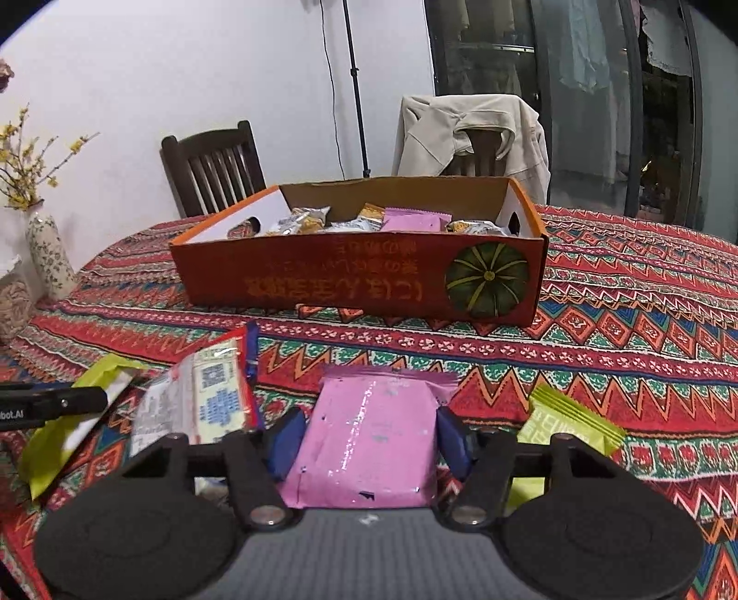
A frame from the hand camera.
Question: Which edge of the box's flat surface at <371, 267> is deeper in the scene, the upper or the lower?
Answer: the lower edge

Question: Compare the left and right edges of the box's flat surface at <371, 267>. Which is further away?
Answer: the left edge

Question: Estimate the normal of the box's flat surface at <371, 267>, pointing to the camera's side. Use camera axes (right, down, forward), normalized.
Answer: x=-0.27, y=0.55, z=-0.79

